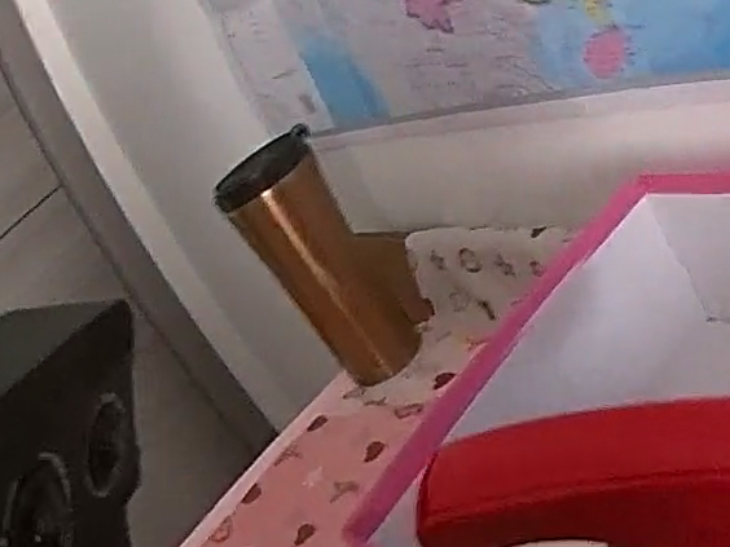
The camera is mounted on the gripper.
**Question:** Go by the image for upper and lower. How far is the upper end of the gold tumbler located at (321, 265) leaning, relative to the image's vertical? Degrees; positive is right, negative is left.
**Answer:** -34

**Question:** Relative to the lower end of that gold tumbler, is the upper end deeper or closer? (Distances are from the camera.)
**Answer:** Closer

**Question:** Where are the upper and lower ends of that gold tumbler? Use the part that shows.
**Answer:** (250, 154) and (396, 373)

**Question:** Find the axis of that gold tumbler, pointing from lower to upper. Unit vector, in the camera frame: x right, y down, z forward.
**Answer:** x=-0.52, y=-0.76, z=-0.39

